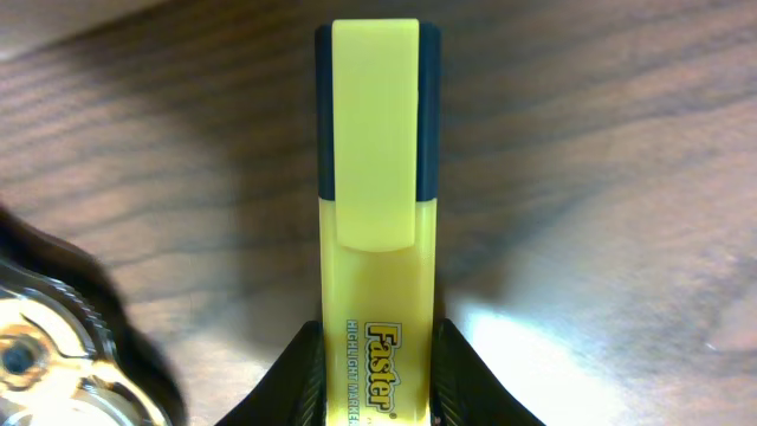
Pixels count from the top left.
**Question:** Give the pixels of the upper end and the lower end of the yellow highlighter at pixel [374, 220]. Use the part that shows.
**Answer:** [371, 19] and [377, 425]

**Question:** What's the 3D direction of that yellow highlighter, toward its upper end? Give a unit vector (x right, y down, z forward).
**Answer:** [-0.01, -0.98, -0.22]

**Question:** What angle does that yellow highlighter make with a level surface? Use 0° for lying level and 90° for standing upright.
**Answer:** 1°

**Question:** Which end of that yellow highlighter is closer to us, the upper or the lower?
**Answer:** The upper end

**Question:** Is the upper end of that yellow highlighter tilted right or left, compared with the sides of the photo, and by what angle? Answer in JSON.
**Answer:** {"direction": "left", "degrees": 1}

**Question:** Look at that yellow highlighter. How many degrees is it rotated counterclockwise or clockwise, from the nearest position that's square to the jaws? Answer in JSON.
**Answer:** {"direction": "counterclockwise", "degrees": 1}

